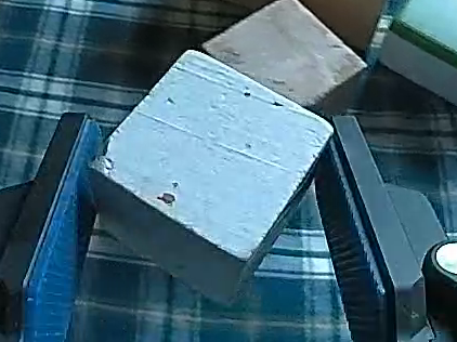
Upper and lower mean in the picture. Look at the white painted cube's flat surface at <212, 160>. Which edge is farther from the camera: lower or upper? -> Upper
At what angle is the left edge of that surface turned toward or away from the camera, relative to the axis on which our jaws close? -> 3 degrees toward
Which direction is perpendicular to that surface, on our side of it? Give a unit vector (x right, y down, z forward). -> (0.10, -0.39, -0.92)
